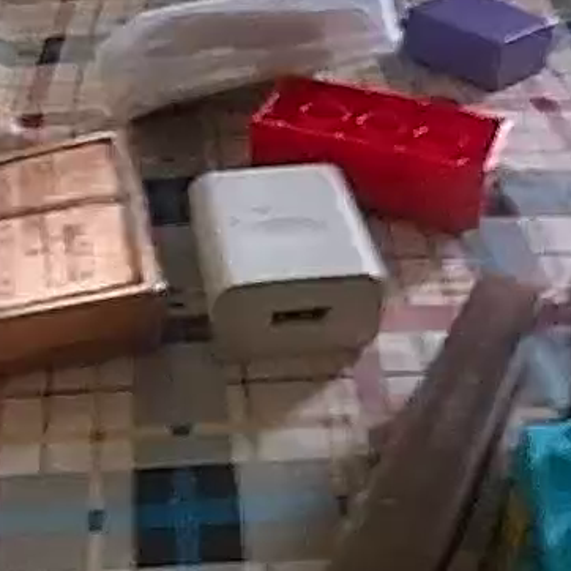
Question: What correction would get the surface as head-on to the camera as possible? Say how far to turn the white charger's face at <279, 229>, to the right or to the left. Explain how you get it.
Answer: Normal (right, down, forward): x=0.03, y=-0.78, z=-0.62
Result: turn it left by 3°

